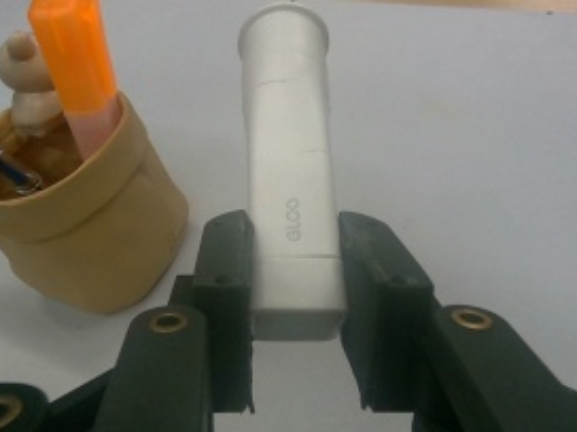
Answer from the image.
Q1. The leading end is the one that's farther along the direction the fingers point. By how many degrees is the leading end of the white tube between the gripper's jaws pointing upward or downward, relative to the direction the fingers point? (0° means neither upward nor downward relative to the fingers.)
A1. 44° upward

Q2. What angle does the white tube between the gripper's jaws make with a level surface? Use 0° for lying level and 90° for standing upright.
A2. 11°

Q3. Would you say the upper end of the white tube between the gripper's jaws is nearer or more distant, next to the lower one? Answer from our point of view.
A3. more distant

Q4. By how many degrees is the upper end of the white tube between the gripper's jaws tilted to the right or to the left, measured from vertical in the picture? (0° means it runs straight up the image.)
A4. 3° to the left

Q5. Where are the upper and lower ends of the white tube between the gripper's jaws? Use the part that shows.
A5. 281,3 and 300,339

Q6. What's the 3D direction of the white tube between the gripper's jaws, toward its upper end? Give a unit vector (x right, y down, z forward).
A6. [-0.04, -0.84, 0.54]

